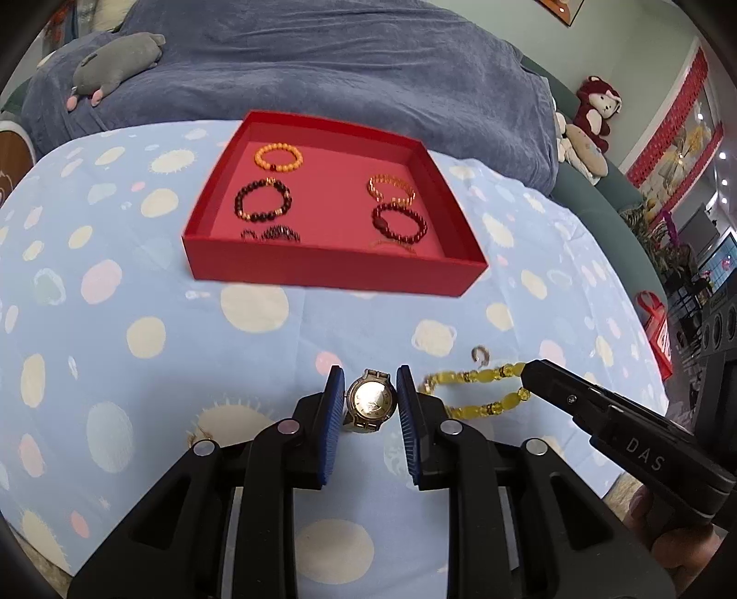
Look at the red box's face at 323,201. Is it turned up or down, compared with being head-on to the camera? Up.
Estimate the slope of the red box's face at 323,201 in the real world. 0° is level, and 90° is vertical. 1 degree.
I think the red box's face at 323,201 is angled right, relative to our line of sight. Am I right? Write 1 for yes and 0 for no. 1
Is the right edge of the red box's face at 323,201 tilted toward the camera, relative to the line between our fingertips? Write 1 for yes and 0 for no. 0
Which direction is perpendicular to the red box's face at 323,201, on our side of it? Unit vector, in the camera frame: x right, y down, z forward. x=0.29, y=-0.53, z=-0.79
